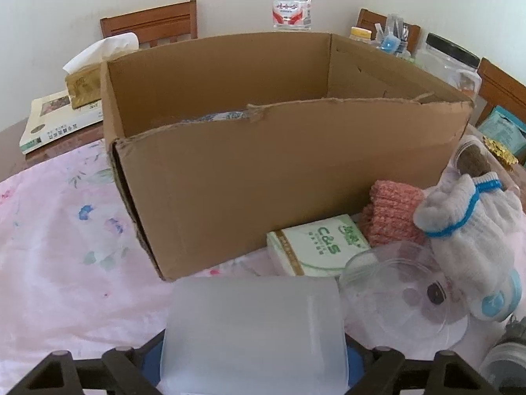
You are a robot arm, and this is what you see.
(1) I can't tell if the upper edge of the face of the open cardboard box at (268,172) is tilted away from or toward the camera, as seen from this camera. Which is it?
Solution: toward
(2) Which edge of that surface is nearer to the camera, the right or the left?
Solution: left
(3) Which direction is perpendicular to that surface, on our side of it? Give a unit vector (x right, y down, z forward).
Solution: [0.43, 0.63, -0.65]
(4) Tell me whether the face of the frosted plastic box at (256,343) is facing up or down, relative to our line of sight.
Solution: up
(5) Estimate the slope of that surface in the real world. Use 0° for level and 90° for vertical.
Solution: 8°
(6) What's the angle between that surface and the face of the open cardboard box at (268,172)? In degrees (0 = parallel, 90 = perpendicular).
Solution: 80°
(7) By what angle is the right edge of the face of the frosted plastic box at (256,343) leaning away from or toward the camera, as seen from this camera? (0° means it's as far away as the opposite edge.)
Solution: toward by 5°
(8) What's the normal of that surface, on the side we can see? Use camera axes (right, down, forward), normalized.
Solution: [-0.06, -0.82, -0.57]
